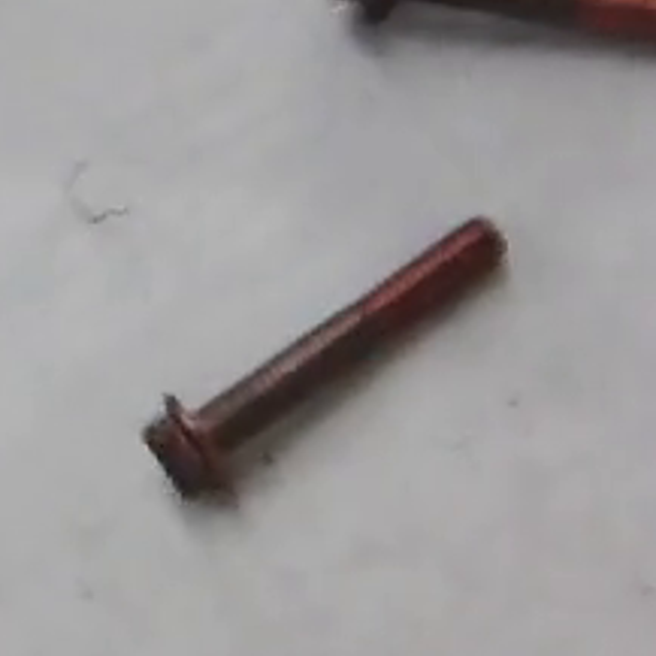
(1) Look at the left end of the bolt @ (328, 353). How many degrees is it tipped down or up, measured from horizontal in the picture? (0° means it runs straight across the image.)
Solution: down by 35°
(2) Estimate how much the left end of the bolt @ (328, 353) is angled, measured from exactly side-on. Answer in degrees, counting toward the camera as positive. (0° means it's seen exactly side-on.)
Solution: 6
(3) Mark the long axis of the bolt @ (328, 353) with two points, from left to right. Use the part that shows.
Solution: (163, 468) and (501, 233)
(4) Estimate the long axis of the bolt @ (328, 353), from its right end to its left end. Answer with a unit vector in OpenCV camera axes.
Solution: (-0.82, 0.56, -0.11)
